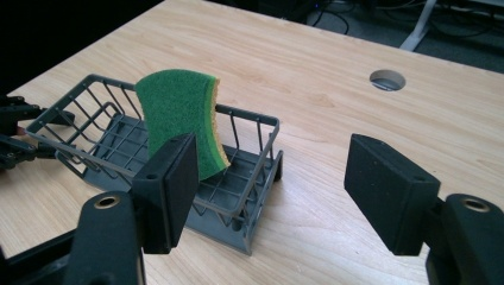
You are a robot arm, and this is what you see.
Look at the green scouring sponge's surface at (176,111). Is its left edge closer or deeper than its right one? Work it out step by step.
Normal (right, down, forward): [-0.30, 0.16, -0.94]
Result: deeper
